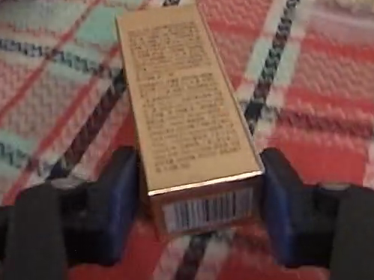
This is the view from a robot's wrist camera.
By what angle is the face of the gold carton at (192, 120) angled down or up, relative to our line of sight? Up by 41 deg
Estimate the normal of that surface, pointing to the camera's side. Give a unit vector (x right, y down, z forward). [-0.13, -0.63, -0.77]
